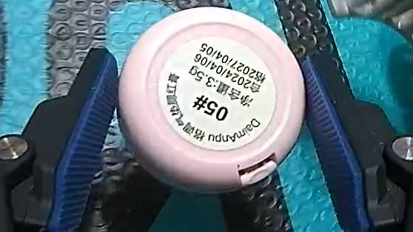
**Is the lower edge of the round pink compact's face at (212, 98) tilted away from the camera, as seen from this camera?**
no

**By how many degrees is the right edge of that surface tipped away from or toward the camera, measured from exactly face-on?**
away by 11 deg

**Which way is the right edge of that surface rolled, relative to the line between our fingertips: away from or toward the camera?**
away

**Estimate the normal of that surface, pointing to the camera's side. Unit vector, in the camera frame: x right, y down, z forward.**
(0.18, -0.23, -0.96)

